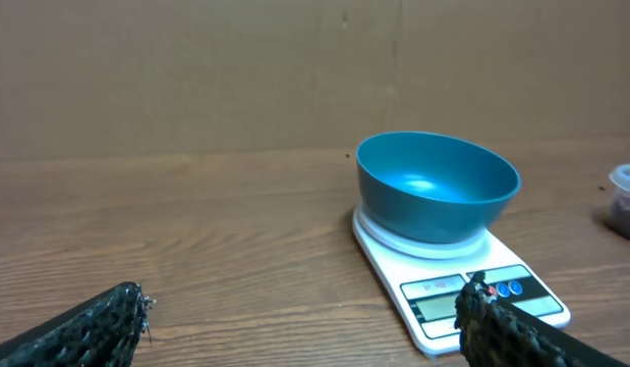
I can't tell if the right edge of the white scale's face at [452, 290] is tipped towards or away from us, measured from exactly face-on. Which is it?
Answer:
Away.
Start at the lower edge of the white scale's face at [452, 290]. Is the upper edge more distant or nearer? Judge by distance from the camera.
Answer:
More distant.
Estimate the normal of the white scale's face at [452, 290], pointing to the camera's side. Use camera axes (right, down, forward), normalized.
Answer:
[0.08, -0.80, -0.59]
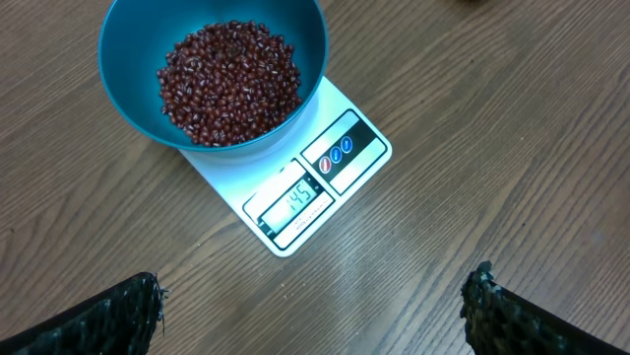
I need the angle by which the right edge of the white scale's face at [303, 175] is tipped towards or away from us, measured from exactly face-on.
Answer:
3° away.
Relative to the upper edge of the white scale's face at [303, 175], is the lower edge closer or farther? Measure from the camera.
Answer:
Closer.
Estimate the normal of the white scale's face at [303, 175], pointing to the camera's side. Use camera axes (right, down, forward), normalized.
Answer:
[0.08, -0.15, -0.99]
